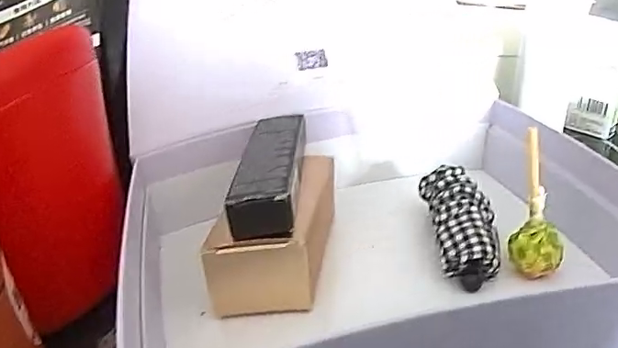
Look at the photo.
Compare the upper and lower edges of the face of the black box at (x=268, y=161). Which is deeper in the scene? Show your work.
Normal (right, down, forward): [-0.07, -0.92, -0.38]
Result: upper
